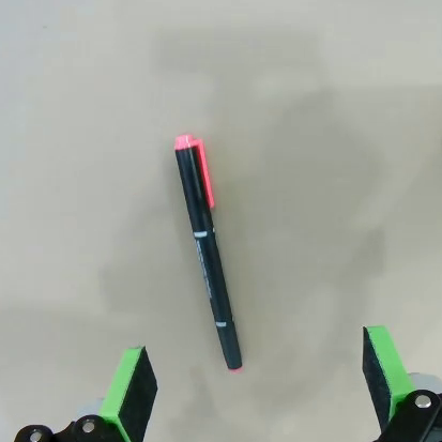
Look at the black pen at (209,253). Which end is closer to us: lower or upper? Upper
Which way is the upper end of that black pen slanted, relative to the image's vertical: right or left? Left
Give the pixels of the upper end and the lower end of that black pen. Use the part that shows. (186,134) and (234,372)
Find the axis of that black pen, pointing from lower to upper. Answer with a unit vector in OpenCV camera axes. x=-0.17, y=-0.95, z=-0.26
